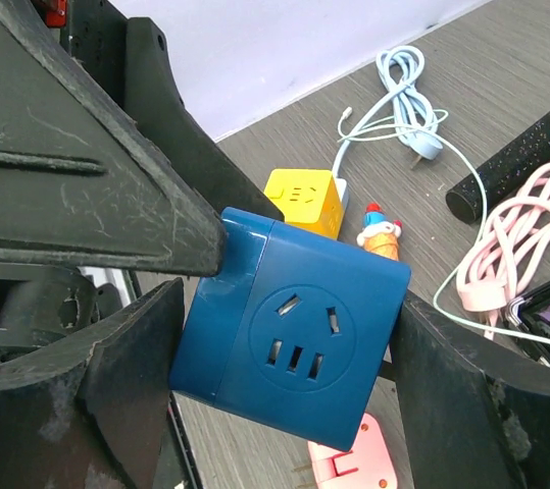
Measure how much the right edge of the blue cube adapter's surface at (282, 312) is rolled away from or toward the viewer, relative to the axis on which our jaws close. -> 2 degrees toward.
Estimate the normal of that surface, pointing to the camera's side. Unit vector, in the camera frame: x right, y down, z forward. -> [-0.07, -0.02, -1.00]
